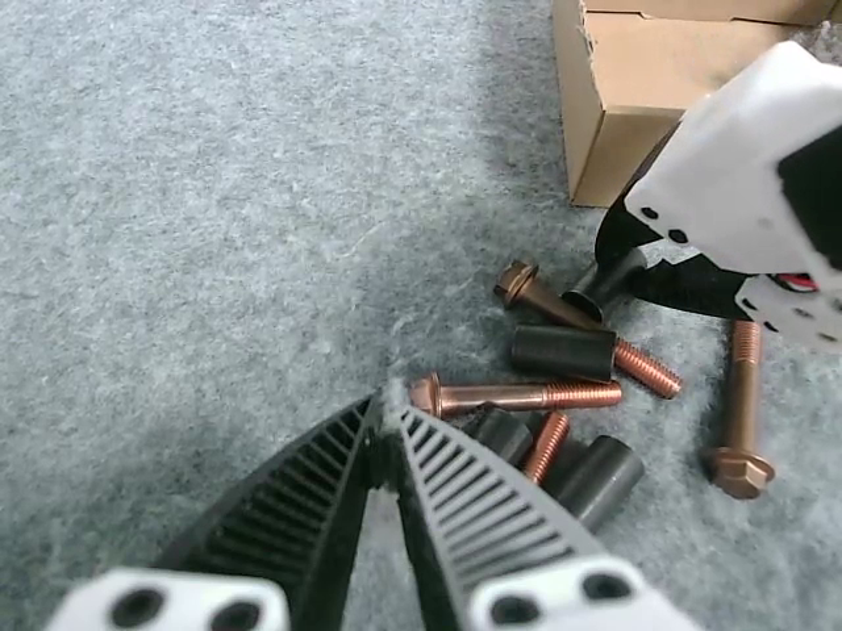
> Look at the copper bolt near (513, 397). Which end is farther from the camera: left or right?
The right end
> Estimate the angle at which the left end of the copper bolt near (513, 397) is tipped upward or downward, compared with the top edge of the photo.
1° downward
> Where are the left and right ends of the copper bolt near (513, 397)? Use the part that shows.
(411, 400) and (621, 394)
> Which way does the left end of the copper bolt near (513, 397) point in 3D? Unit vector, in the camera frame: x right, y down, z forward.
(-1.00, 0.02, -0.07)
